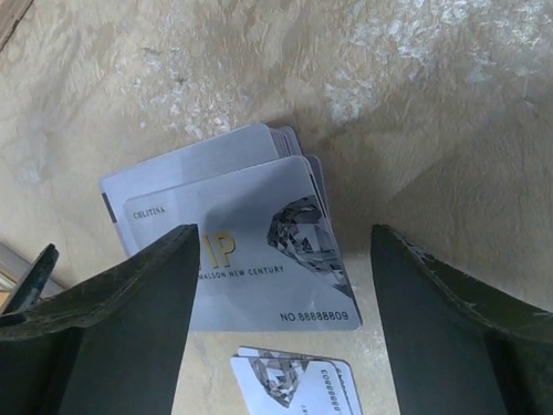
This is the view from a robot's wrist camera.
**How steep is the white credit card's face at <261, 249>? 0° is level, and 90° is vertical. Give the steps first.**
Normal (right, down, forward): (-0.52, 0.35, -0.78)
Up: (-0.55, 0.35, -0.76)
Result: 2°

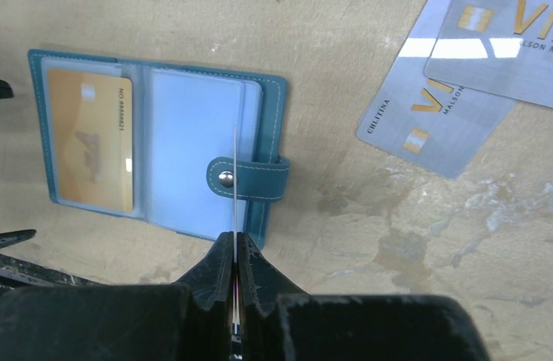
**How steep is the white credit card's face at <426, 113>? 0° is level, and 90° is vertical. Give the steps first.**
Normal (right, down, forward): (-0.17, 0.31, -0.93)
Up: (-0.18, 0.32, -0.93)
Result: 0°

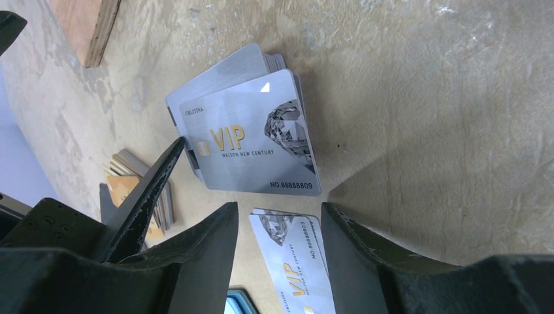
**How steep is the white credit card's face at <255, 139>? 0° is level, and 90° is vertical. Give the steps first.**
Normal (right, down, forward): (-0.62, 0.34, -0.71)
Up: (-0.63, 0.34, -0.70)
Result: 1°

